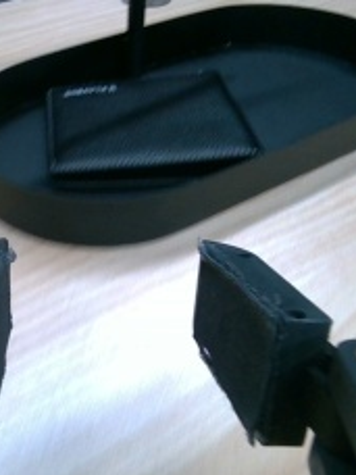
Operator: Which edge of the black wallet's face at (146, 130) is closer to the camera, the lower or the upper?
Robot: lower
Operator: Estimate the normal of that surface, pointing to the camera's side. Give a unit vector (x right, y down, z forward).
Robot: [0.09, -0.70, -0.71]
